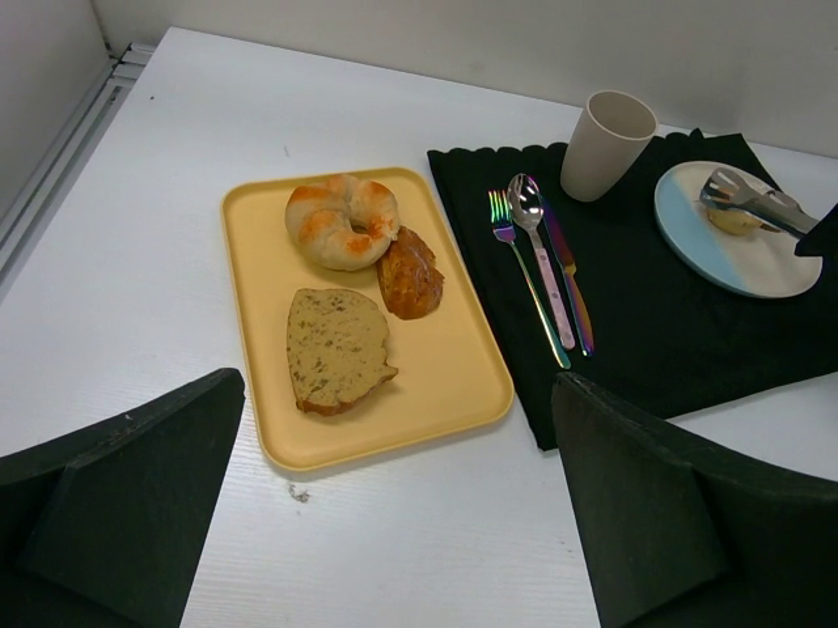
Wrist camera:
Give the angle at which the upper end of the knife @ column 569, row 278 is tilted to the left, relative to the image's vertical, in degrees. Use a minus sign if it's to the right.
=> 17
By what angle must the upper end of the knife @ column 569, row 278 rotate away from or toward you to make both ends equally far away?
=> Turn it toward me by 32 degrees.
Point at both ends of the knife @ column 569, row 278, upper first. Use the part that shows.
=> column 545, row 200 and column 593, row 355
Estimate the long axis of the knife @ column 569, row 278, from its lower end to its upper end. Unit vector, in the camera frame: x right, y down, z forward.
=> x=-0.10, y=-0.85, z=0.51
